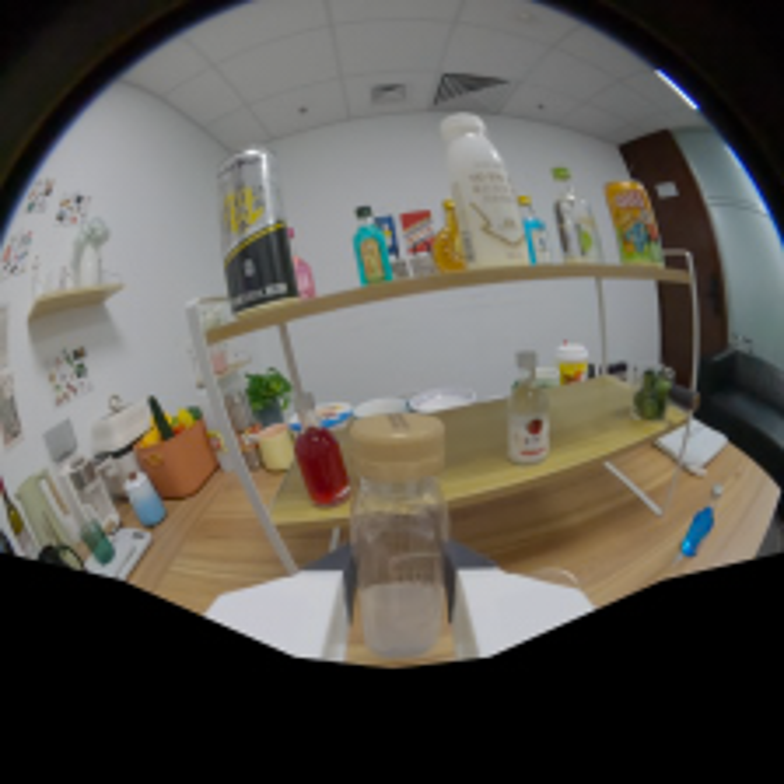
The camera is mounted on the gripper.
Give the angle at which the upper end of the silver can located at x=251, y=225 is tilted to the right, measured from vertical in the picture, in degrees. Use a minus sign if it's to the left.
-8
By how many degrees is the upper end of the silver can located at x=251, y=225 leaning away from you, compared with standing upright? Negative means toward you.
0
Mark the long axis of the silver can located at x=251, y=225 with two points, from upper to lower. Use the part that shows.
x=245, y=150 and x=265, y=304
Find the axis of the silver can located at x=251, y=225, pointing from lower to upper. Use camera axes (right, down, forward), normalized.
x=-0.19, y=-0.94, z=-0.30
